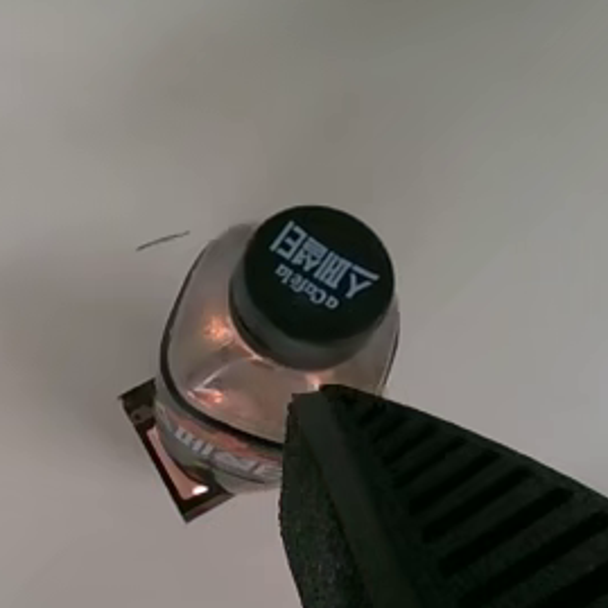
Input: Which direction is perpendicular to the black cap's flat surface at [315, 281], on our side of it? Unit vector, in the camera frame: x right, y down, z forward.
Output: [0.20, -0.35, -0.91]
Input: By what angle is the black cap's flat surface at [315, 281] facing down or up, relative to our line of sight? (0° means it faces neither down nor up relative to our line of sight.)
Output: 23° up
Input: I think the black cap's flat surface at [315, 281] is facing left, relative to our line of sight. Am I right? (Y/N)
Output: N
